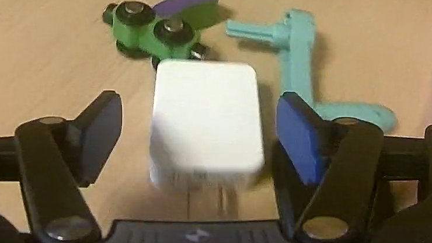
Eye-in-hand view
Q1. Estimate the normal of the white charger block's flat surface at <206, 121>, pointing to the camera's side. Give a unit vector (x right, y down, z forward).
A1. x=0.08, y=-0.52, z=-0.85

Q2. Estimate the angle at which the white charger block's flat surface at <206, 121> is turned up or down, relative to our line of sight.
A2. 31° up

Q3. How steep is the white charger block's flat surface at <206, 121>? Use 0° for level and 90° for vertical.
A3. 2°

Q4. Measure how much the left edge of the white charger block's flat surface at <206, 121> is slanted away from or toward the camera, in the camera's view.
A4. 4° toward the camera

